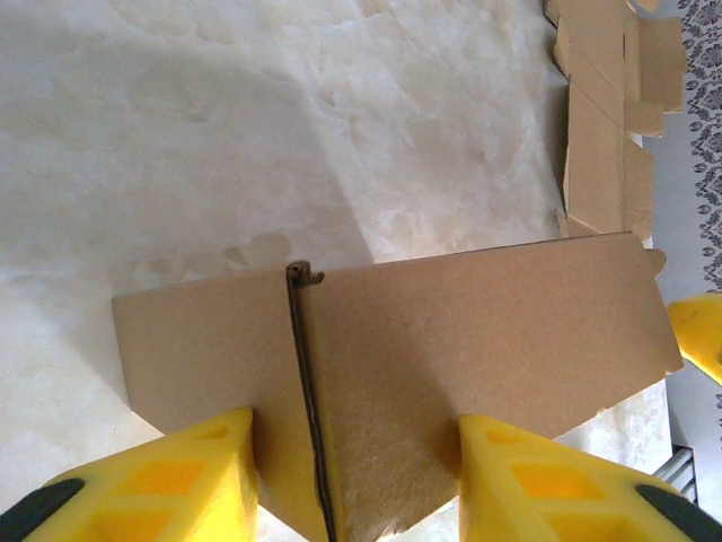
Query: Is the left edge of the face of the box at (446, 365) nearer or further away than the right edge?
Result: nearer
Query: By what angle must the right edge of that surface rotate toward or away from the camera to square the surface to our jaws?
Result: turn it 35° toward the camera
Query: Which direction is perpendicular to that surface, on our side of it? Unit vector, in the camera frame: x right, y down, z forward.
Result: (0.59, -0.18, -0.79)
